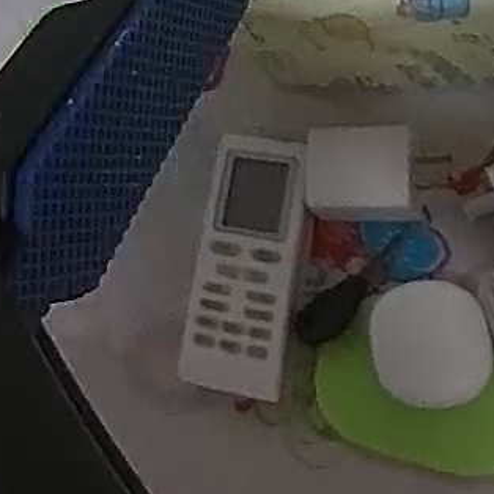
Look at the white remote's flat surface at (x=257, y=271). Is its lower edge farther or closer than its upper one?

Closer

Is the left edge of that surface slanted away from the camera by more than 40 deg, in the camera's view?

No

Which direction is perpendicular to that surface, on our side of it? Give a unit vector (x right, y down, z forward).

(-0.37, -0.25, -0.89)

